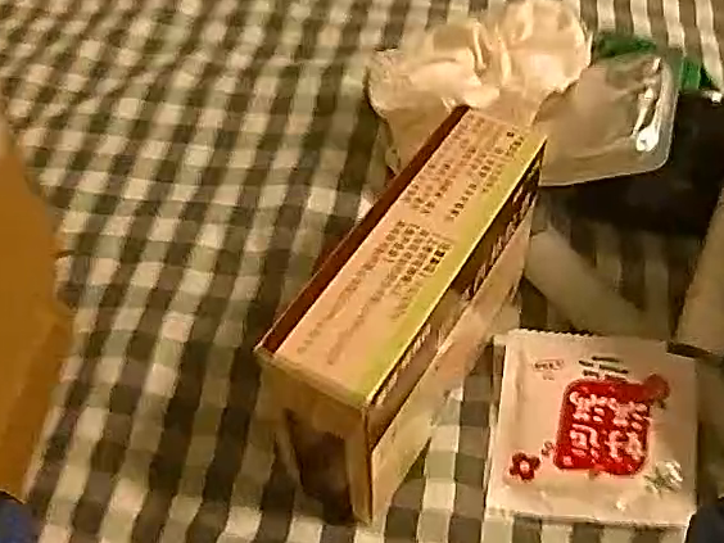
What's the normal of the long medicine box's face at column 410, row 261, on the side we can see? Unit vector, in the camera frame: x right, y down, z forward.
(0.03, -0.62, -0.78)
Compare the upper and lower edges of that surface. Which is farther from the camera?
the upper edge
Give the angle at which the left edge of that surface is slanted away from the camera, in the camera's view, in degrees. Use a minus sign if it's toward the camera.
-6
